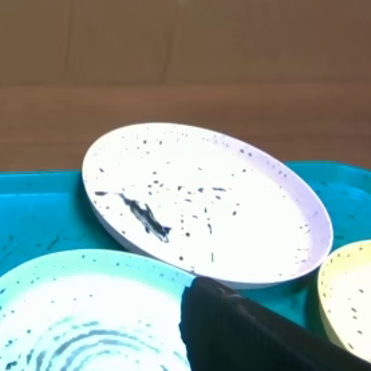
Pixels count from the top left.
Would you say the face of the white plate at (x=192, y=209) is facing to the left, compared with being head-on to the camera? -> No
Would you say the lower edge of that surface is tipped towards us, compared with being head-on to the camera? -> Yes
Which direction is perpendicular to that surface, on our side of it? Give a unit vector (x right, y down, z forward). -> [0.28, -0.74, -0.61]
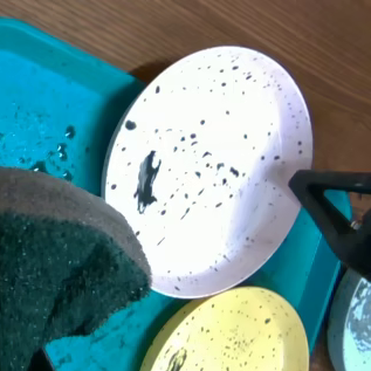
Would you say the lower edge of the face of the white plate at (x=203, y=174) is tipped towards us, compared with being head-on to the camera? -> No
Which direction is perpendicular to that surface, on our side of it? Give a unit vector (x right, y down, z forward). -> [0.65, 0.17, -0.74]
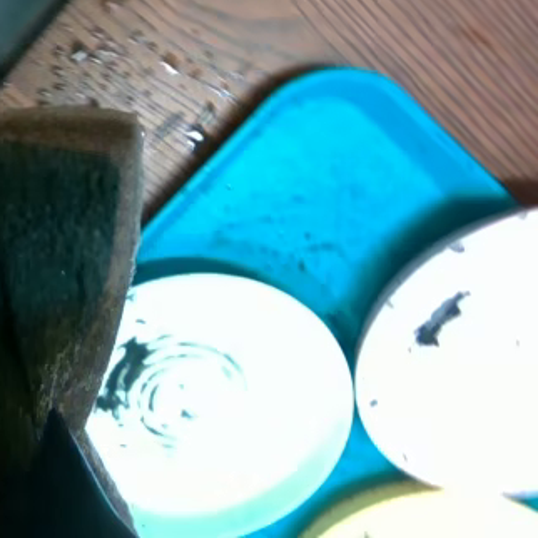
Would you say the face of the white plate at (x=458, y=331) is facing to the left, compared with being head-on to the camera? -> No
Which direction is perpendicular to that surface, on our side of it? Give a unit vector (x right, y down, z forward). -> [0.35, 0.42, -0.84]
